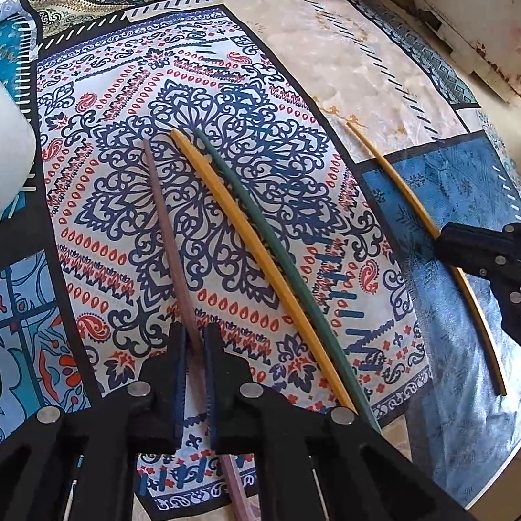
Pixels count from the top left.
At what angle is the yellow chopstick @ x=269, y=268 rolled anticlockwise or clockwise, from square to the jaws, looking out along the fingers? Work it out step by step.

Ends: upper x=175, y=128; lower x=352, y=415
Axis, lower to upper (right, down, forward): [-0.53, -0.84, 0.09]
Fingers: [-0.22, -0.27, 0.94]
Result: anticlockwise by 34°

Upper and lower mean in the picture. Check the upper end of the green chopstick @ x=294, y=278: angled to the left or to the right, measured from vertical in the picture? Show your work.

Ends: upper x=195, y=129; lower x=375, y=435
Result: left

